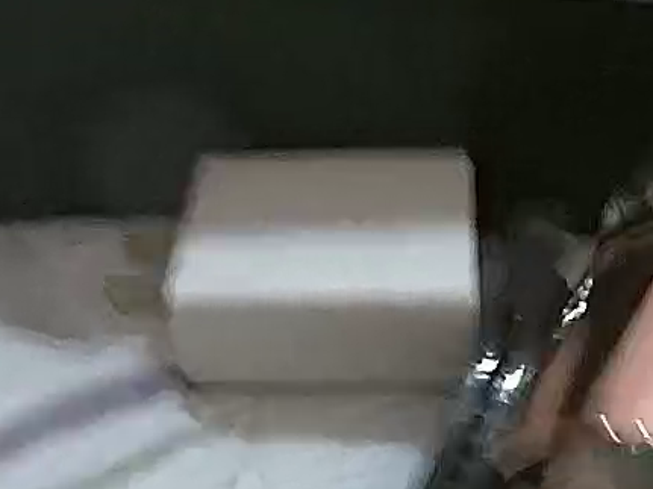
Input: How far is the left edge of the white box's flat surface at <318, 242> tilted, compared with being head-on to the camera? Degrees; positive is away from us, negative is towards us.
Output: 3
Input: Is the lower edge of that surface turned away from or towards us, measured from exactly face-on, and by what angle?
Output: Towards us by 45°.
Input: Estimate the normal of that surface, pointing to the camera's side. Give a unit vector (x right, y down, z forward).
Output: [-0.03, -0.71, -0.71]
